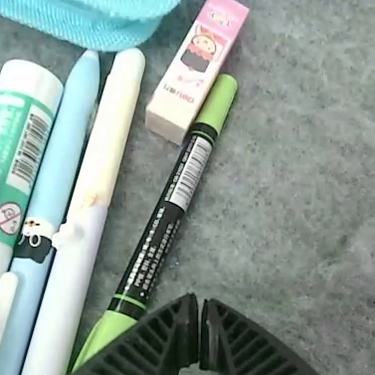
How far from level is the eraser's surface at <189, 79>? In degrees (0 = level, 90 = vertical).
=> 3 deg
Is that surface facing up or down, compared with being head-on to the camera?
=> up
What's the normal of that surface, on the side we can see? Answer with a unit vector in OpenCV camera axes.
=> x=0.15, y=-0.34, z=-0.93
